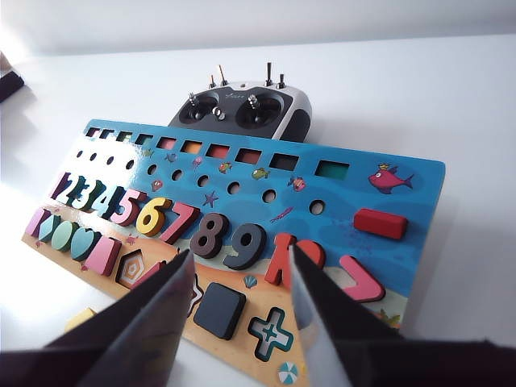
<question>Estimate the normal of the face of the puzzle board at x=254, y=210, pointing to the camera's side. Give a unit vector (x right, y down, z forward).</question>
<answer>(-0.46, -0.39, -0.80)</answer>
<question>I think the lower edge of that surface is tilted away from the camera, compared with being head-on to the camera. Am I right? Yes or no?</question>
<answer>No</answer>
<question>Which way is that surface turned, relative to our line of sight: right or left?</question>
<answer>Left</answer>
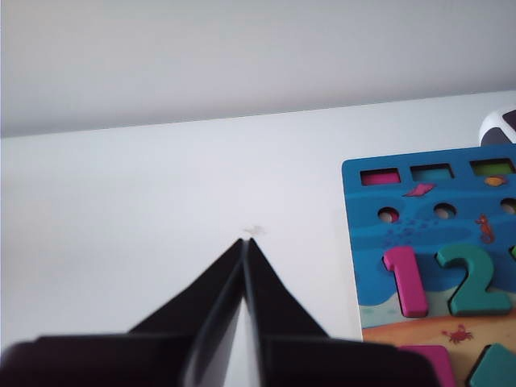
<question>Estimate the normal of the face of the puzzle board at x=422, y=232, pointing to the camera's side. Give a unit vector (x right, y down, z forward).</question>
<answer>(-0.21, -0.63, -0.75)</answer>
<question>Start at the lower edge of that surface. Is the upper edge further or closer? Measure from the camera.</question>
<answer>Further</answer>
